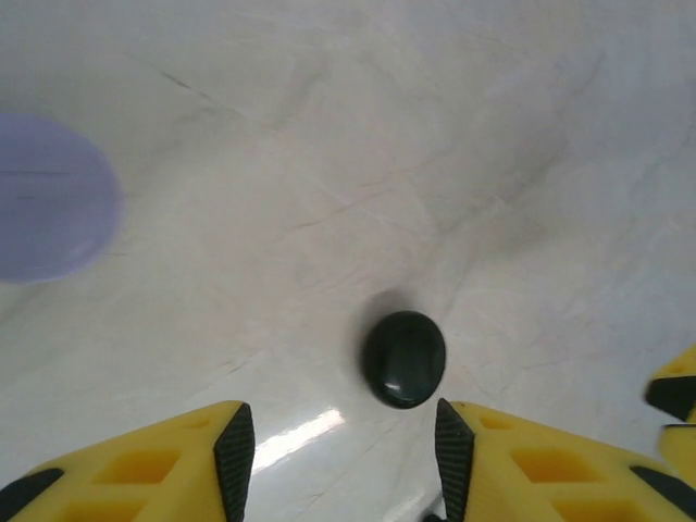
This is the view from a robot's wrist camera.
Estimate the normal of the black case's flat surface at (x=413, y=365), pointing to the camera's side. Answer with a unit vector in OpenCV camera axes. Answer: x=0.59, y=-0.03, z=-0.81
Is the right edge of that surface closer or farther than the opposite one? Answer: Farther
